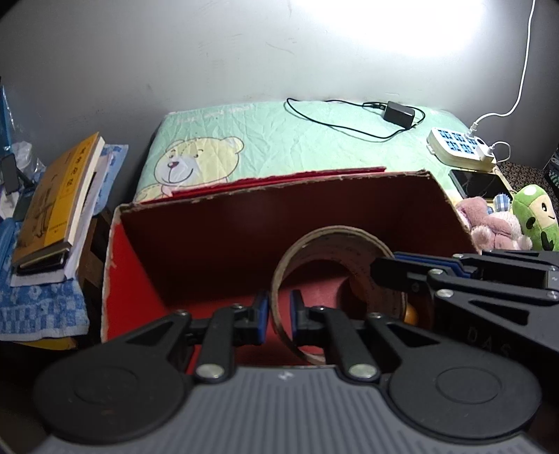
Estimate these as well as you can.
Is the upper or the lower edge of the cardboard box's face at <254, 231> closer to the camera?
The upper edge
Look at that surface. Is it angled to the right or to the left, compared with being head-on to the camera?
To the right
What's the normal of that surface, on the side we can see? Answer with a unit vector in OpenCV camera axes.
[0.22, 0.76, -0.61]
